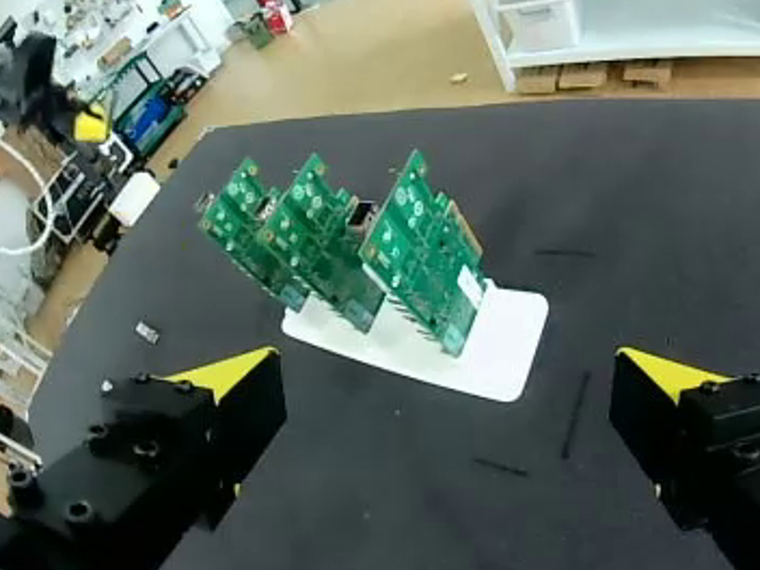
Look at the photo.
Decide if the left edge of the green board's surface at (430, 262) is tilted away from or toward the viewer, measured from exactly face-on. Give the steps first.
Normal (right, down, forward): x=0.77, y=0.17, z=-0.61
Result: toward

